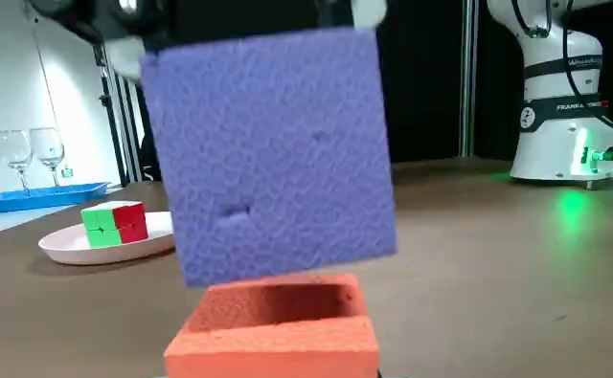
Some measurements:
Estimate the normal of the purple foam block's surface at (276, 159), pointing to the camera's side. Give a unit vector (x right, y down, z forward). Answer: (0.07, 0.06, -1.00)
